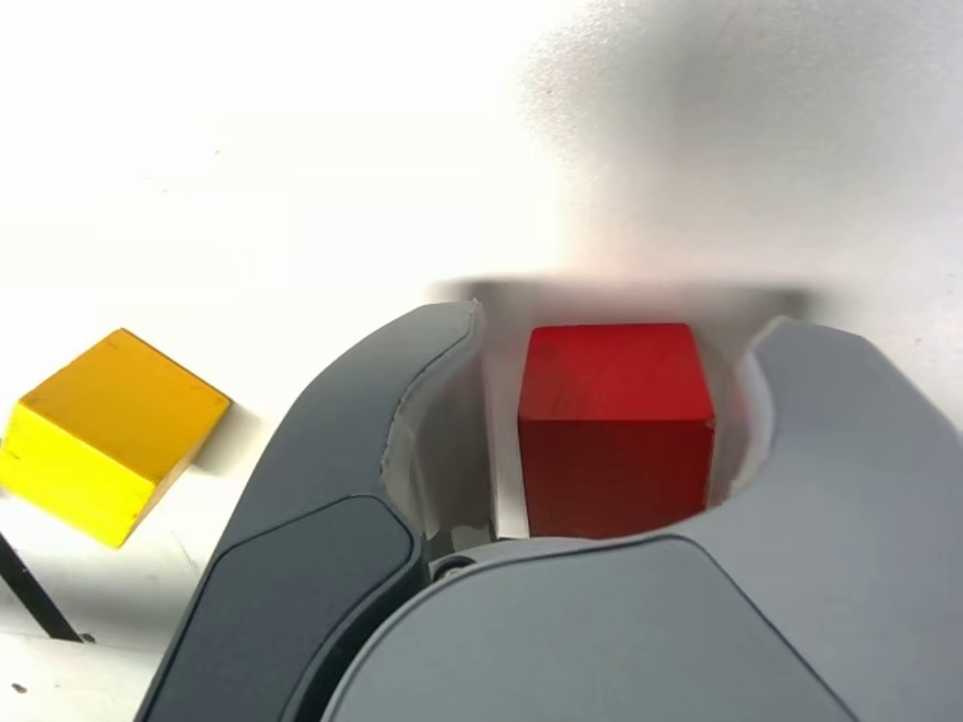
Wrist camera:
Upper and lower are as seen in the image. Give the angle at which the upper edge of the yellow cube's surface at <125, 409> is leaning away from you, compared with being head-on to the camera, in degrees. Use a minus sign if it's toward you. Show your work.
Normal (right, down, forward): x=0.60, y=-0.59, z=-0.54
Result: 34
